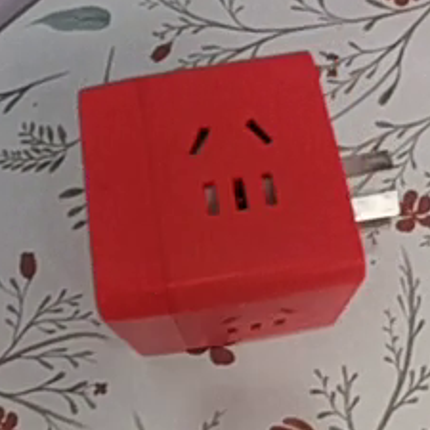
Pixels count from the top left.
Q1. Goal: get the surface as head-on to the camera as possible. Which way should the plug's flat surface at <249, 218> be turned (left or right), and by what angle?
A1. 0 deg.

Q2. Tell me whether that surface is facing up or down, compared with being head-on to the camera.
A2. Up.

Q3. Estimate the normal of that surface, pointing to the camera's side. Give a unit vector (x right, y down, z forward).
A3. x=-0.04, y=-0.34, z=-0.94

